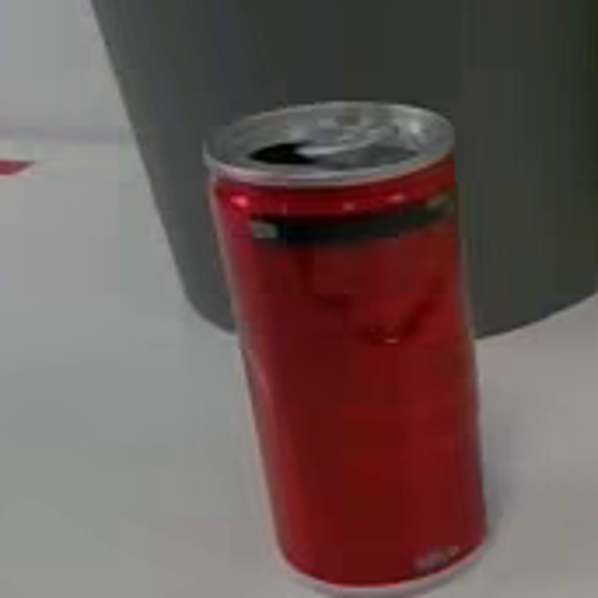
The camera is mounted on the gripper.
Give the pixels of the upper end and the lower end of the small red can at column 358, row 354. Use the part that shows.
column 324, row 103 and column 390, row 593
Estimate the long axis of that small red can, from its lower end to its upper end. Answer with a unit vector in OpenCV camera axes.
x=-0.12, y=-0.91, z=-0.40
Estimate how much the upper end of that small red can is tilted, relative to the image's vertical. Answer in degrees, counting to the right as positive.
-8
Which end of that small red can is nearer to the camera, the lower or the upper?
upper
